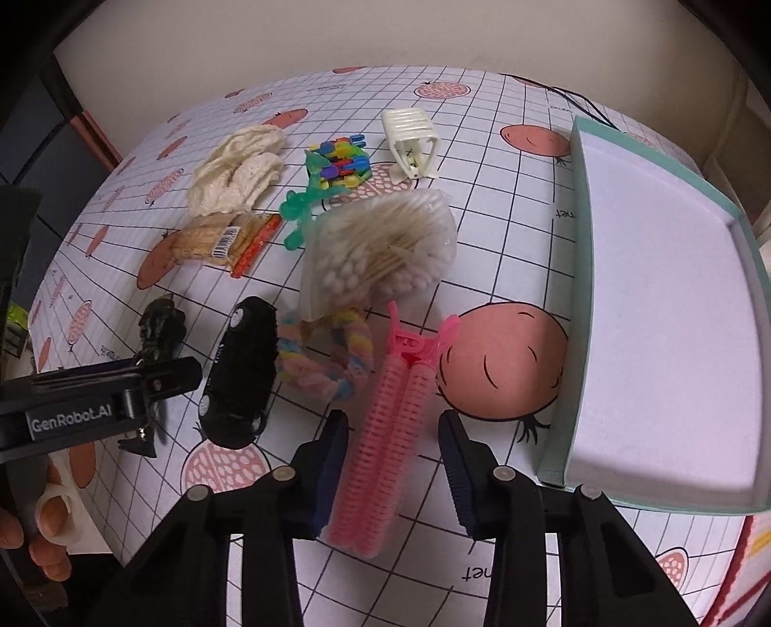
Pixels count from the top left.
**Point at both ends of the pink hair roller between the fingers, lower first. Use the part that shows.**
x=350, y=553 and x=427, y=306

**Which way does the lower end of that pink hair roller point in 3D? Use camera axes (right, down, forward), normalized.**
(-0.30, 0.88, -0.37)

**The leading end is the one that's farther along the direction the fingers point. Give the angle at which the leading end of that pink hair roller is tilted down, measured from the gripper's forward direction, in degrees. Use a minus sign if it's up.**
-58

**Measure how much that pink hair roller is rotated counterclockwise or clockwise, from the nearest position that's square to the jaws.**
20° clockwise

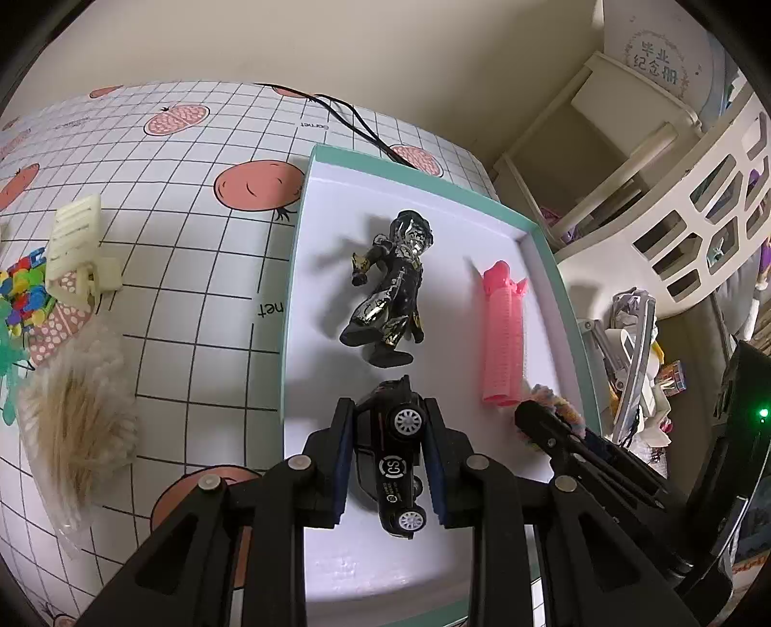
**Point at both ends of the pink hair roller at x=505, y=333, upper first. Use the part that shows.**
x=504, y=260 and x=501, y=405

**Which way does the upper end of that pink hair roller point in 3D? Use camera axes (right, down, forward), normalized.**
(0.23, -0.81, 0.54)

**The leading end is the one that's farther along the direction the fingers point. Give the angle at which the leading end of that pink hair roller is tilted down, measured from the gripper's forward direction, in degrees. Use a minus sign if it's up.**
-45

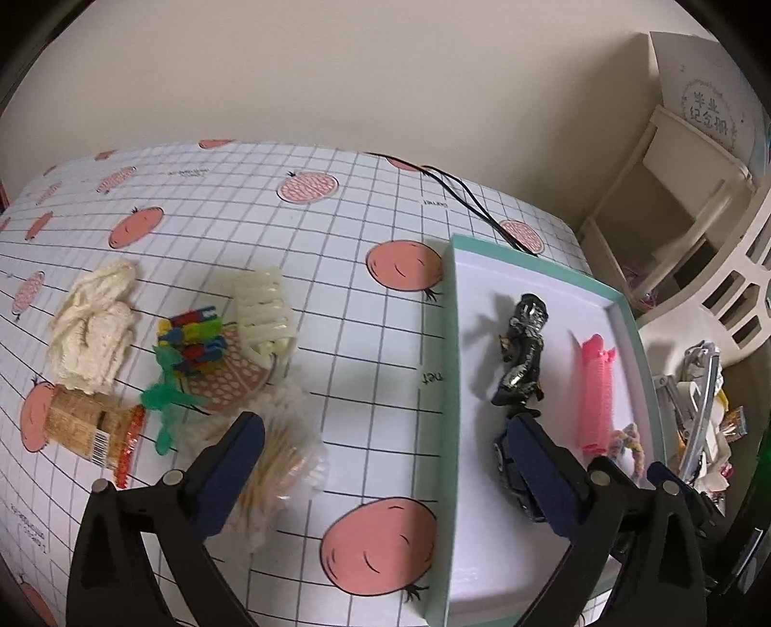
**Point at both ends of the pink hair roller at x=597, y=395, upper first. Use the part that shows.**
x=597, y=334 and x=590, y=457

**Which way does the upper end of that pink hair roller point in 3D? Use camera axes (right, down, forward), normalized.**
(0.41, -0.72, 0.57)

